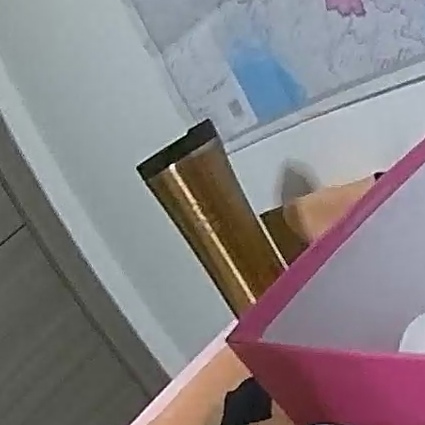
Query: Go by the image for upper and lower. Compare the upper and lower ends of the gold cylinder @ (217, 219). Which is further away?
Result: the lower end
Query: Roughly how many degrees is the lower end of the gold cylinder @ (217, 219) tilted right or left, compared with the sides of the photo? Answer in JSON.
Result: {"direction": "right", "degrees": 29}
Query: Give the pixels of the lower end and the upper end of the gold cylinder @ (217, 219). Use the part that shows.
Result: (263, 299) and (174, 138)
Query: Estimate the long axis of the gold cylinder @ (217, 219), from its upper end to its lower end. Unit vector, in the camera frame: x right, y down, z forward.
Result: [0.49, 0.84, 0.22]
